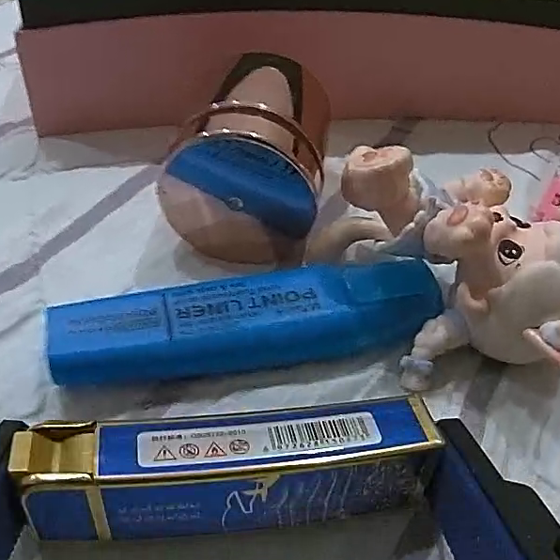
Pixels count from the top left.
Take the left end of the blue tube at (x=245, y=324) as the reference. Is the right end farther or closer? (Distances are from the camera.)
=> farther
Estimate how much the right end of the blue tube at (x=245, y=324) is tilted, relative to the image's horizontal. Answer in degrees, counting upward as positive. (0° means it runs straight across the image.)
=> 8
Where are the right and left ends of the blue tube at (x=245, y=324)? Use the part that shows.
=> (x=442, y=295) and (x=46, y=348)
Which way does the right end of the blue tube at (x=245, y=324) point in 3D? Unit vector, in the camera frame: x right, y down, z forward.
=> [0.97, -0.12, 0.22]
